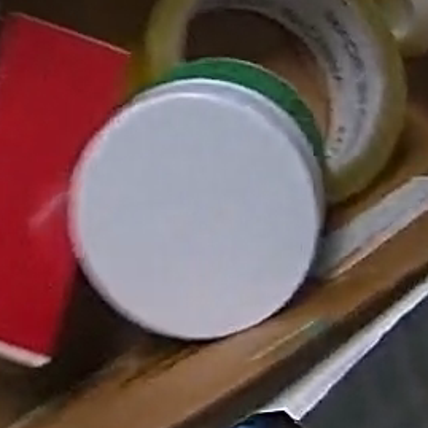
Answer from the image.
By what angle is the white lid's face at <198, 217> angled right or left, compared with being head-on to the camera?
11° left
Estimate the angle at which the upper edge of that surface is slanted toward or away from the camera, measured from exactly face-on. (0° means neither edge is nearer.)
16° toward the camera
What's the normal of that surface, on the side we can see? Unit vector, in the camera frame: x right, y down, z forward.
[-0.17, 0.27, -0.95]
